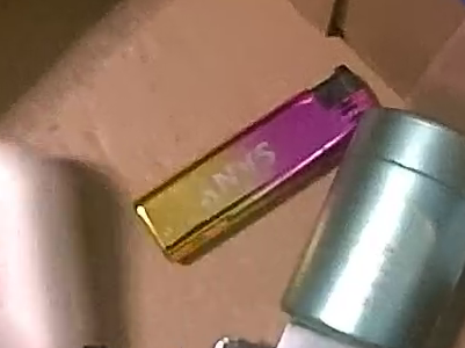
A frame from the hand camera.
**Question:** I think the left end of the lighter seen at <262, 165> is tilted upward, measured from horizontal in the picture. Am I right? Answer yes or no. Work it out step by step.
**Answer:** Ends: left <156, 245>; right <369, 85>
Result: no

